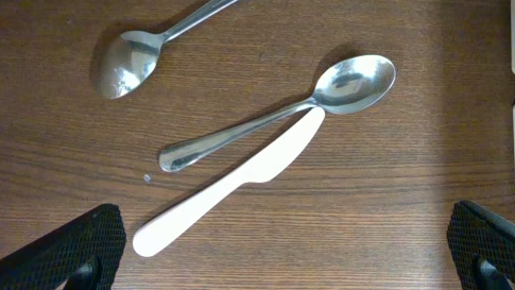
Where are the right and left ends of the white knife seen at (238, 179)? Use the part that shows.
(328, 118) and (134, 249)
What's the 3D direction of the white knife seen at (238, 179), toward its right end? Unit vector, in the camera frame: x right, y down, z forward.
x=0.83, y=-0.55, z=-0.05
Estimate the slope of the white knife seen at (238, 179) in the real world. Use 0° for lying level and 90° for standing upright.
1°
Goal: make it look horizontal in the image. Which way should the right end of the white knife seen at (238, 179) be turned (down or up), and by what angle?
Turn it 34° down
